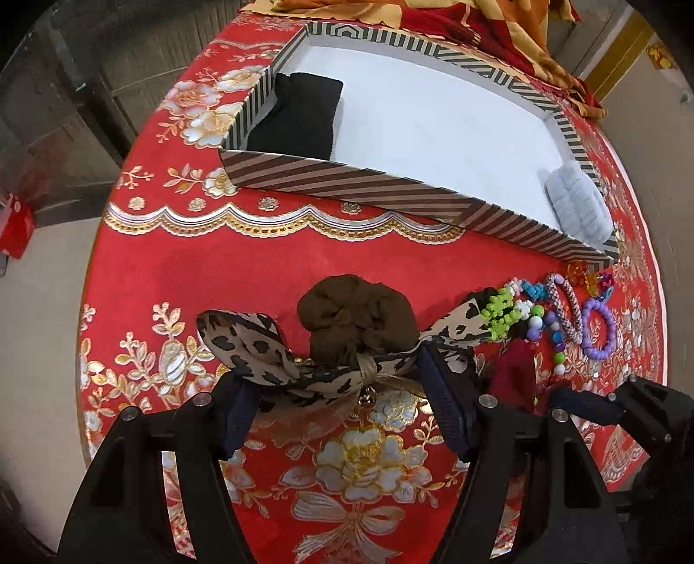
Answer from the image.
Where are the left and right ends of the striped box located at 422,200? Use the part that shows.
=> 217,167 and 612,273
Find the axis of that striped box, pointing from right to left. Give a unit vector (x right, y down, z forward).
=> x=-0.98, y=-0.17, z=-0.08
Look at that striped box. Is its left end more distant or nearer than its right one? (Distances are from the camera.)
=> Nearer.
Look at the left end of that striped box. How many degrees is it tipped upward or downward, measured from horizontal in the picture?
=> Up by 15 degrees.
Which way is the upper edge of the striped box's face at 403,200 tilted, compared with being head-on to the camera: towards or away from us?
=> Towards.
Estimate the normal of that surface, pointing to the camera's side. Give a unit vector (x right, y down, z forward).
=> x=-0.15, y=0.96, z=-0.22
